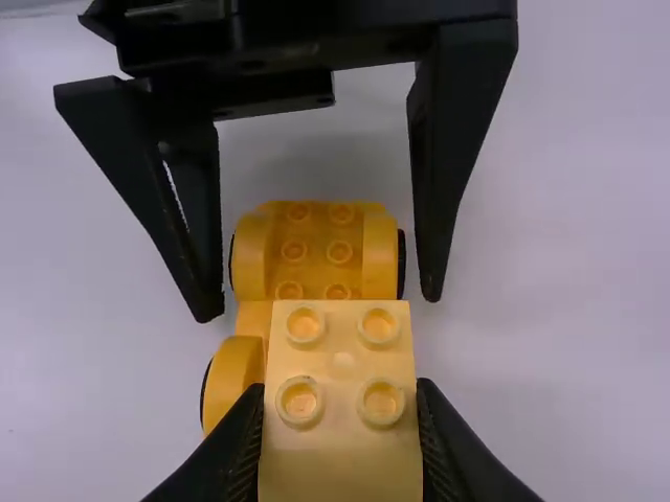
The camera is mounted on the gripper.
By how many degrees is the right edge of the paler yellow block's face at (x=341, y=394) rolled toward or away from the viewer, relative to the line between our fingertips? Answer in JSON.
{"direction": "none", "degrees": 0}
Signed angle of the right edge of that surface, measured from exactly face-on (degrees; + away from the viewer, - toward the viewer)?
0
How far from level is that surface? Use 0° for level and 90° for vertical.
5 degrees
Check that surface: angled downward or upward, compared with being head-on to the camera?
up
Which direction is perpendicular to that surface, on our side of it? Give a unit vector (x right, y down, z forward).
(-0.02, -0.54, -0.84)
